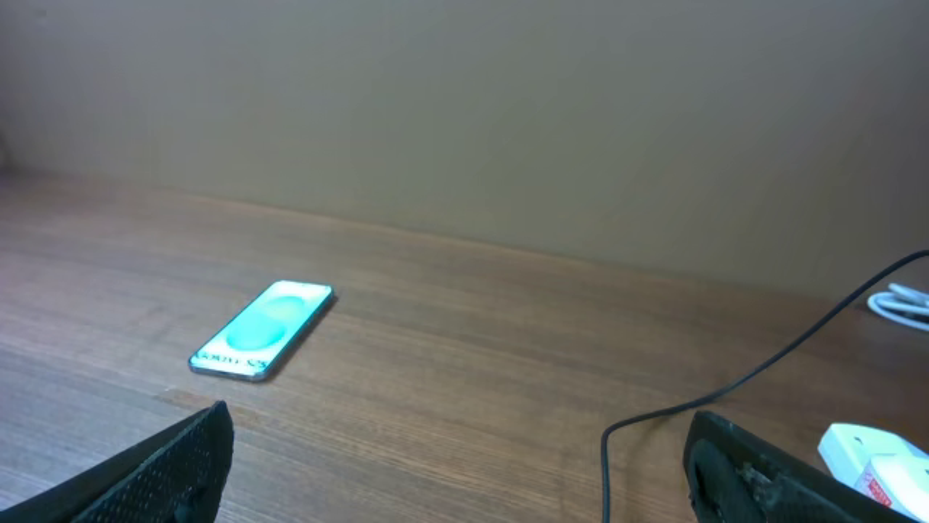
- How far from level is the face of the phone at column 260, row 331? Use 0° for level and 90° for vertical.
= 1 deg
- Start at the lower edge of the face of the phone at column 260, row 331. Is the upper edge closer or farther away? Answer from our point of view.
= farther away
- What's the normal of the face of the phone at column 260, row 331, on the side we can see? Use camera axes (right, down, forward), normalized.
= [0.05, -0.89, -0.46]
